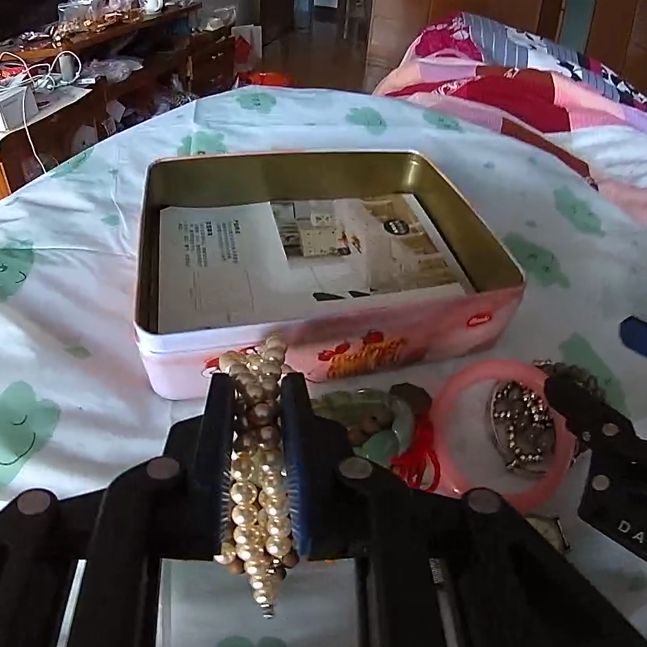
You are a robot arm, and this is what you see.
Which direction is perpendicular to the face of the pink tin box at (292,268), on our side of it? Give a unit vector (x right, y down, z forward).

(0.14, -0.64, -0.76)

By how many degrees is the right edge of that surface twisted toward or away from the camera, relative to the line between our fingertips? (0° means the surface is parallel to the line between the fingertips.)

0°

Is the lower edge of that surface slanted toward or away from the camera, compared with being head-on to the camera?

Toward

